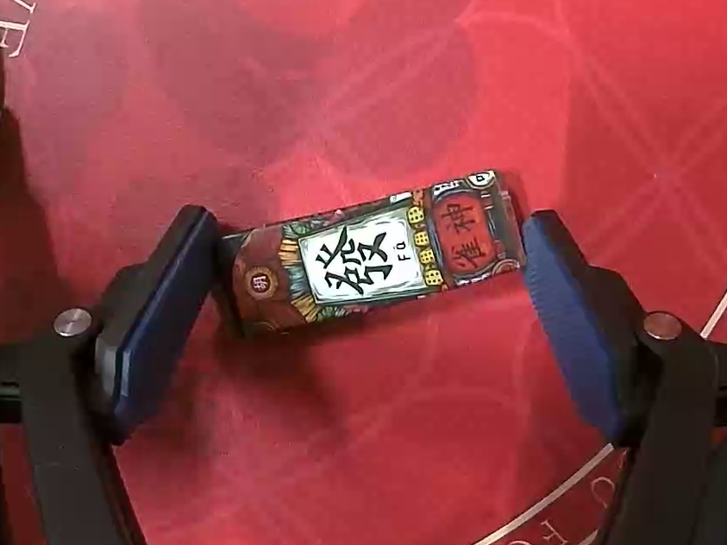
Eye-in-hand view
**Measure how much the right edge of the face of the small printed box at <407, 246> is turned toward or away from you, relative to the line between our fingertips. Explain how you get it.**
Normal (right, down, forward): (0.00, 0.10, -0.99)
Line between the fingertips: (1.00, 0.00, -0.01)
Result: Away by 1 degree

